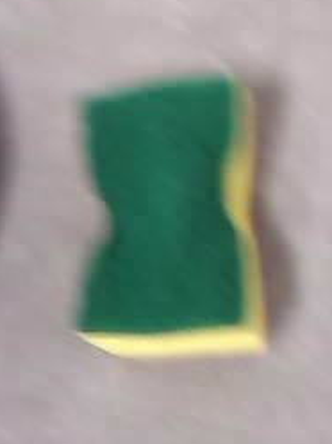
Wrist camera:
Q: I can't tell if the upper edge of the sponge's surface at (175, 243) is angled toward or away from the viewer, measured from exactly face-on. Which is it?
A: away
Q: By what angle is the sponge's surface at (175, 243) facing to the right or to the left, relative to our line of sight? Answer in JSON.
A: {"direction": "left", "degrees": 18}
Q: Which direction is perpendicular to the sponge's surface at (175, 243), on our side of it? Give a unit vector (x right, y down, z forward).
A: [-0.31, -0.28, -0.91]
